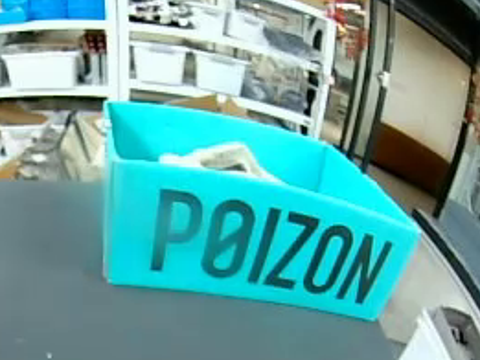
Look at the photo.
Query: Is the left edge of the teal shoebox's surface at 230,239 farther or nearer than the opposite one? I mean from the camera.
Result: Nearer.
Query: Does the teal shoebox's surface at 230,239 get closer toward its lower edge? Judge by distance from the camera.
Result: No.
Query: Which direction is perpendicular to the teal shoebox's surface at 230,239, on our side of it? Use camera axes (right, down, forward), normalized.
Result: x=0.25, y=0.38, z=-0.89
